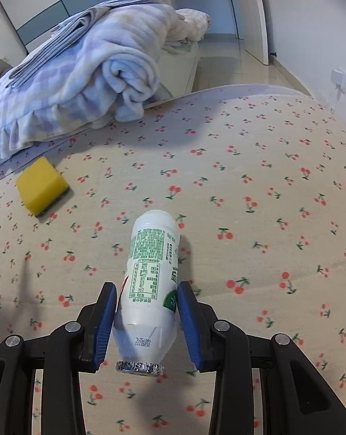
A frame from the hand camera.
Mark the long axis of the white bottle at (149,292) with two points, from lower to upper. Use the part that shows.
(138,374) and (159,210)

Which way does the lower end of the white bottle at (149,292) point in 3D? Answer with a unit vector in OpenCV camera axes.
x=-0.05, y=0.77, z=-0.64

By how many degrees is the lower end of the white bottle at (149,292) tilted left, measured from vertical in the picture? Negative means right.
7

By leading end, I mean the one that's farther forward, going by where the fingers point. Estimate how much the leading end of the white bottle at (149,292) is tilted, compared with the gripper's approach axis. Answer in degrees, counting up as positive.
41

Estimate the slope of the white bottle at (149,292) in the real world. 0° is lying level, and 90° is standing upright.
7°

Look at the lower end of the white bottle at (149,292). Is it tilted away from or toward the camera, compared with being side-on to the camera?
toward the camera

